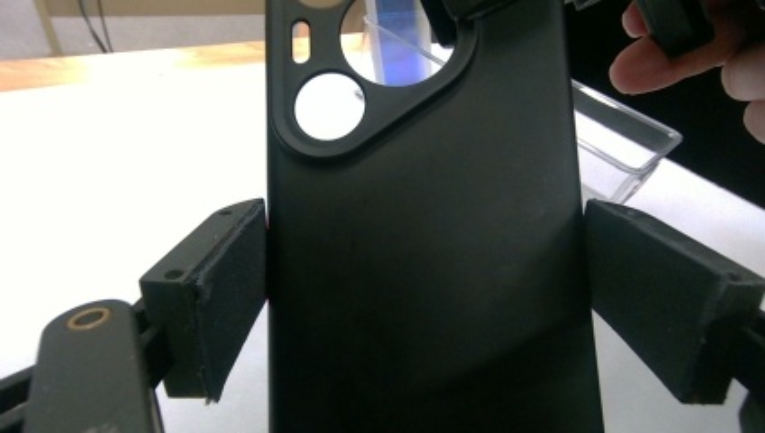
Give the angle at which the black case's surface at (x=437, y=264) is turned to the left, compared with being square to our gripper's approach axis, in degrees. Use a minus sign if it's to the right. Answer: 4
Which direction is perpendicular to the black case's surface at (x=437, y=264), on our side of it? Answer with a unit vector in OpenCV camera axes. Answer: (-0.06, -0.08, -1.00)
